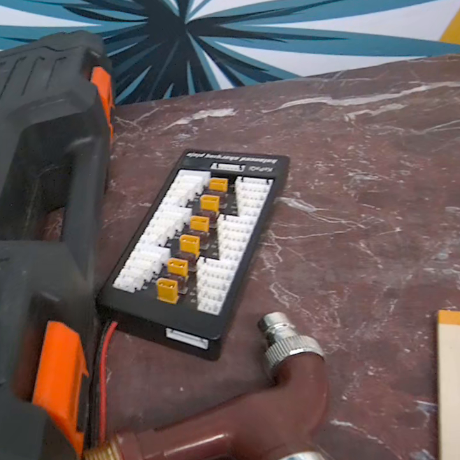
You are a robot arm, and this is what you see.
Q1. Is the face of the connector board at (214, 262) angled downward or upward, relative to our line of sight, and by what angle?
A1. up by 45 degrees

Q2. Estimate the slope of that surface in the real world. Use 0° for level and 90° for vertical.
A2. 0 degrees

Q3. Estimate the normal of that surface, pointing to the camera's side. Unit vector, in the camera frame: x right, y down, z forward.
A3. (0.03, -0.75, -0.66)

